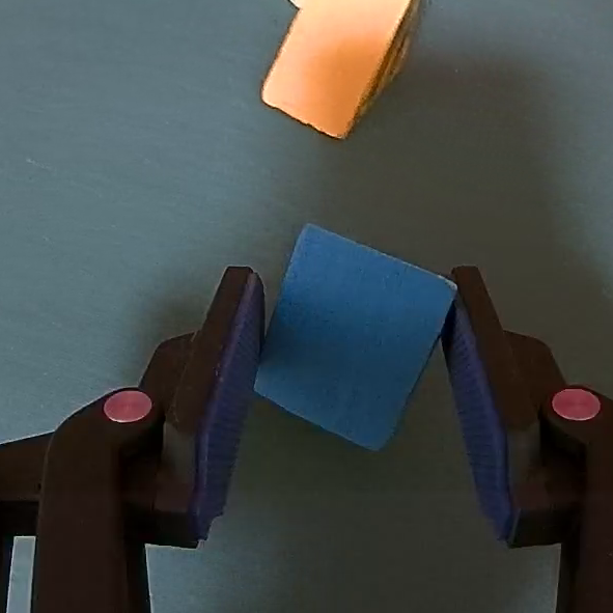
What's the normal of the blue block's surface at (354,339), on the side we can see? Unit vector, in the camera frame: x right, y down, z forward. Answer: [-0.37, 0.31, -0.87]
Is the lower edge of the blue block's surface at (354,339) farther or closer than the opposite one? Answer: farther
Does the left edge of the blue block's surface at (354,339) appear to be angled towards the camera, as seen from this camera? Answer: no
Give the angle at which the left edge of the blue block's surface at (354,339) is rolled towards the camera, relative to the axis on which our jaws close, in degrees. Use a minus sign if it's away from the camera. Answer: -18
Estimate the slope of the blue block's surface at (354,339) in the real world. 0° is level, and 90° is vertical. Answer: 51 degrees
